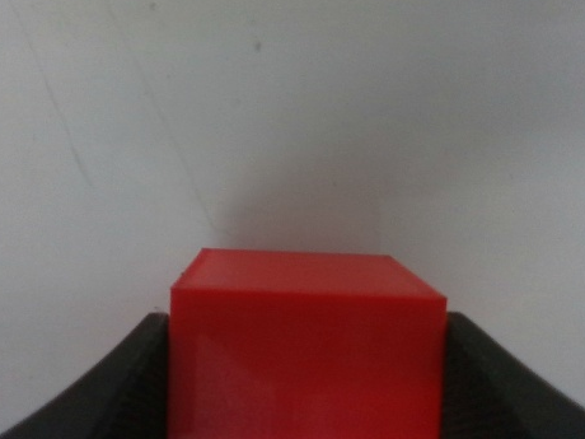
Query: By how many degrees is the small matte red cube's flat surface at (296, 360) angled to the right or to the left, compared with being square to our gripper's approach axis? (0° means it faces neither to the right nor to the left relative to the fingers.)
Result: 0 degrees.
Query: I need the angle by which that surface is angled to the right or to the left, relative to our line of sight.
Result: To the right by 3 degrees.
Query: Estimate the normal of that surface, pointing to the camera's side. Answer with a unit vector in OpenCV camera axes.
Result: [0.05, 0.06, -1.00]
